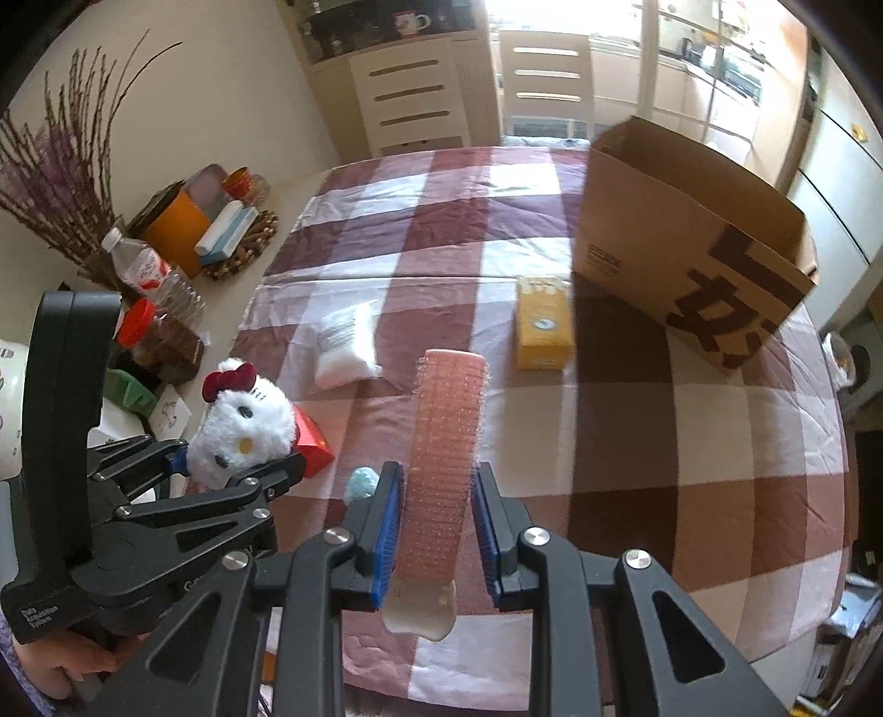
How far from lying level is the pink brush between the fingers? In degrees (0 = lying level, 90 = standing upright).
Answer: 18 degrees
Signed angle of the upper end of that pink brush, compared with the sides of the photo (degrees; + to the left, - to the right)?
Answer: -7
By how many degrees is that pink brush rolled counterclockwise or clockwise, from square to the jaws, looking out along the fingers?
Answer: 7 degrees CW
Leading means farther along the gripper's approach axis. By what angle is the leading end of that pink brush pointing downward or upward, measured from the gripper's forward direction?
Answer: 69 degrees up
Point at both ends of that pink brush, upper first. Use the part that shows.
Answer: [453, 350] and [418, 640]
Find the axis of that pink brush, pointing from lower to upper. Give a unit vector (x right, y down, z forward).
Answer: x=0.11, y=-0.98, z=0.18
